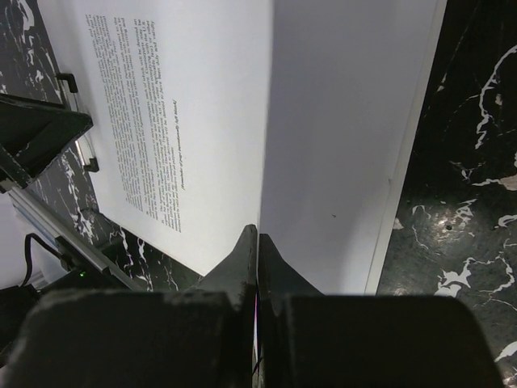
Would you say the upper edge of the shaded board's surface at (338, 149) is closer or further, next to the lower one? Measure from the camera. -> Closer
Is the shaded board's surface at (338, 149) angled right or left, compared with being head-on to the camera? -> Left
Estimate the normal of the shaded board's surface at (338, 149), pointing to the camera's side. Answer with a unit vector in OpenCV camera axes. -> x=-0.51, y=0.44, z=-0.74
